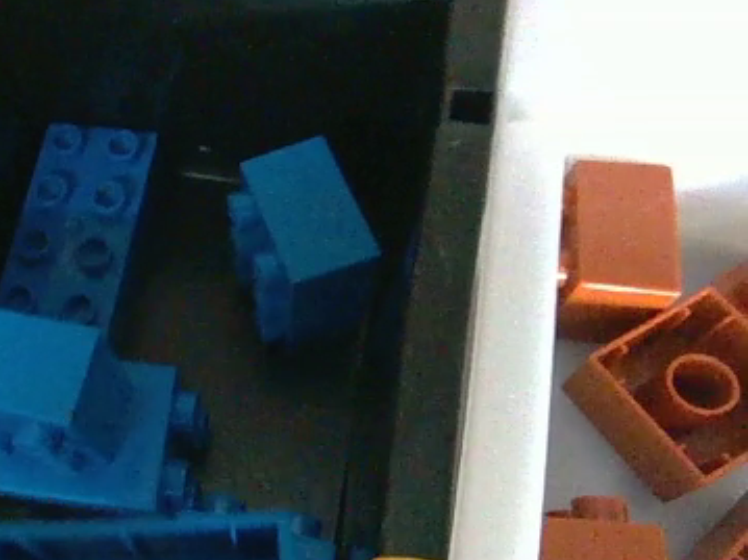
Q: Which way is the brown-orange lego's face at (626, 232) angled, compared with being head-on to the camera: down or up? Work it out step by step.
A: Normal (right, down, forward): [0.11, -0.40, -0.91]
Result: Up
